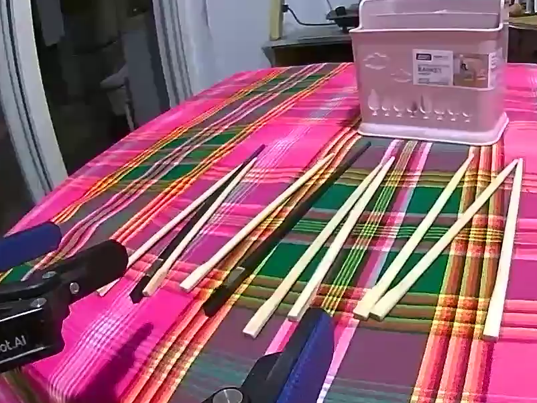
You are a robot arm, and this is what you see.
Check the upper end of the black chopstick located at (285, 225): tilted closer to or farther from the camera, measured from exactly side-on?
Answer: Farther from the camera.
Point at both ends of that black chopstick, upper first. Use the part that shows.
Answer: (370, 141) and (204, 313)
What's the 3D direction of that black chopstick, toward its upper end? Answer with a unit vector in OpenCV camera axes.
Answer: [0.58, -0.51, 0.63]
